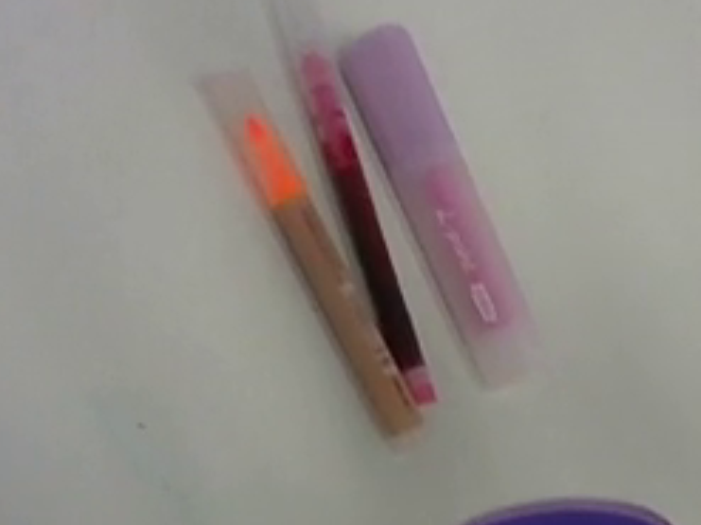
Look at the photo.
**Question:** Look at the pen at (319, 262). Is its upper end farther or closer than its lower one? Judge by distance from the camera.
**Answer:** farther

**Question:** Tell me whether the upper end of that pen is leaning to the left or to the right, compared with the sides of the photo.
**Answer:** to the left

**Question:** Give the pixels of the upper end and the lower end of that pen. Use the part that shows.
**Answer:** (221, 74) and (407, 431)

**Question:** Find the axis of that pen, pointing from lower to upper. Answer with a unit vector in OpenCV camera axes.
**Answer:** (-0.44, -0.88, 0.15)

